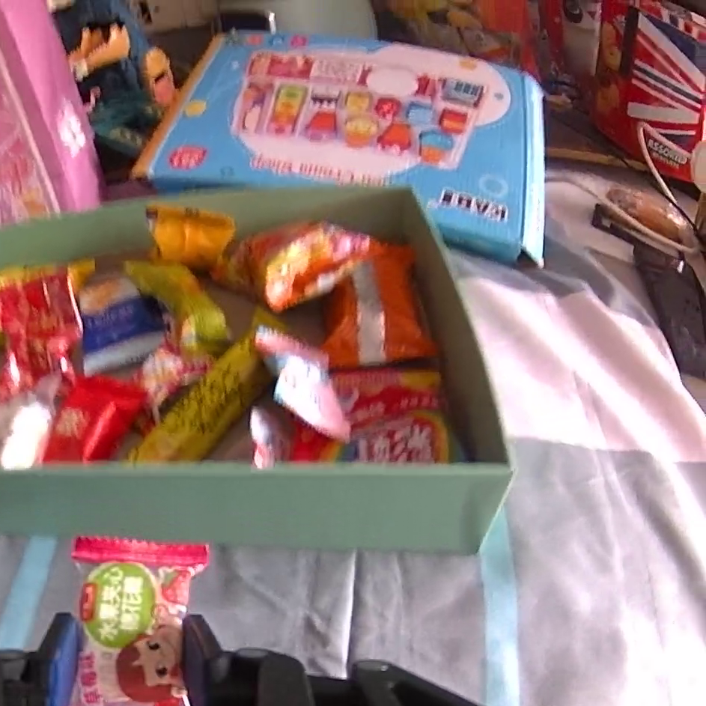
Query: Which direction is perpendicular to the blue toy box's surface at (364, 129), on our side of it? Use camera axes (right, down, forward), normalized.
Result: x=-0.02, y=-0.42, z=-0.91
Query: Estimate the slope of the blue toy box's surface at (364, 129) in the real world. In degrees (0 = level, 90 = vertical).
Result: 24 deg
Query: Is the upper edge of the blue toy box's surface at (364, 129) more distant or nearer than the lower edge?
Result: More distant
